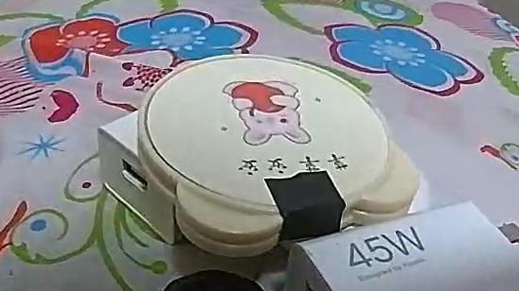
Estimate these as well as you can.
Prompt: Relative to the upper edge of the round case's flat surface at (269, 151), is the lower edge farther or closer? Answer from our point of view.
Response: Closer.

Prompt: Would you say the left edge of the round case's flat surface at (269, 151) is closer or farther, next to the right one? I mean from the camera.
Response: Closer.

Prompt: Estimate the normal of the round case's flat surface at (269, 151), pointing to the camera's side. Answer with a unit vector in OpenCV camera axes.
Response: x=0.13, y=-0.76, z=-0.64

